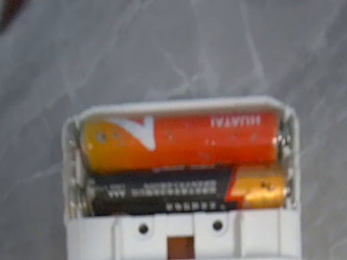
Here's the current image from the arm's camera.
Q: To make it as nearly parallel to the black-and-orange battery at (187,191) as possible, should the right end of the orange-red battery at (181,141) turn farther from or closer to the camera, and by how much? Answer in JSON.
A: {"turn": "farther", "degrees": 2}
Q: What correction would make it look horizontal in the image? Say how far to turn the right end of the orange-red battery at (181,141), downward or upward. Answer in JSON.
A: {"turn": "down", "degrees": 2}
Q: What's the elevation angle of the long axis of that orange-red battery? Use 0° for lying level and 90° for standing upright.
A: 5 deg.
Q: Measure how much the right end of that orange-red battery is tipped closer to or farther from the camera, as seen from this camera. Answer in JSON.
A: {"direction": "closer", "degrees": 5}
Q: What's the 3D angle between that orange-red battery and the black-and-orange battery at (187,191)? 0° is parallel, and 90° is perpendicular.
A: 2 deg.
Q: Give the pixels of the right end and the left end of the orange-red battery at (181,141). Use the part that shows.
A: (280,138) and (81,145)
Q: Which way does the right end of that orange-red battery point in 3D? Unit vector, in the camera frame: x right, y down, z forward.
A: x=0.99, y=-0.04, z=-0.10
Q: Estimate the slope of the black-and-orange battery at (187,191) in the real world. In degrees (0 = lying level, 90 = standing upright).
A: 5 deg.
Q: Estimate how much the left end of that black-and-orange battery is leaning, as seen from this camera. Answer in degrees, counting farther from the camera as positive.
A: 3
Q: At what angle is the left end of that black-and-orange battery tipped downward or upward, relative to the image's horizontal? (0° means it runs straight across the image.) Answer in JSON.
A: {"direction": "down", "degrees": 4}
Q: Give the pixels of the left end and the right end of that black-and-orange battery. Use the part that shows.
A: (87,198) and (286,184)
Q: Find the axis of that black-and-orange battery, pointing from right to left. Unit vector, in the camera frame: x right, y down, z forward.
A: x=-0.99, y=0.08, z=0.07
